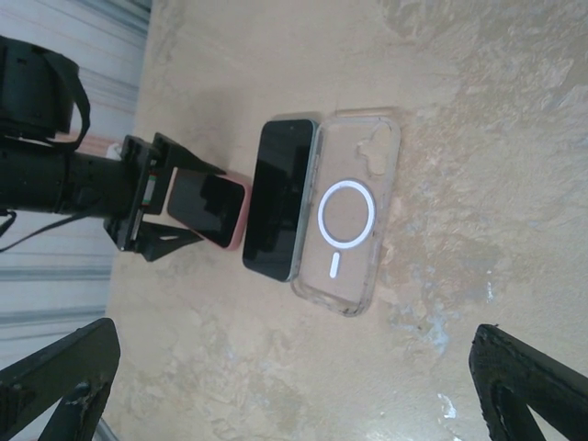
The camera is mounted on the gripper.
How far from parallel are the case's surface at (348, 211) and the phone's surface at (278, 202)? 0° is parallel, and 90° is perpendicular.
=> 1 degree
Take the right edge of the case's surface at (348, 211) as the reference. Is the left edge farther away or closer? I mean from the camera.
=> farther away
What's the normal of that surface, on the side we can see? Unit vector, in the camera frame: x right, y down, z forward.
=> x=-0.68, y=-0.10, z=-0.73
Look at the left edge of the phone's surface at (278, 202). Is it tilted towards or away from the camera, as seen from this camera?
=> away
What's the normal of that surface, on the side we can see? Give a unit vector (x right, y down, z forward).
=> x=-0.67, y=-0.08, z=-0.73
